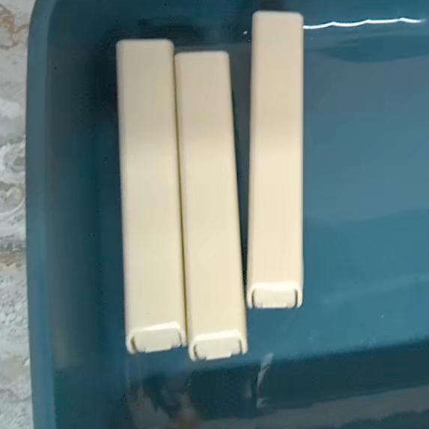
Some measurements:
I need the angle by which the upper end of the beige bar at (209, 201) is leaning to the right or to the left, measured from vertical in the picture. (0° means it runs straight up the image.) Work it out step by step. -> Ends: upper (198, 51); lower (220, 358)
Result: left by 4°
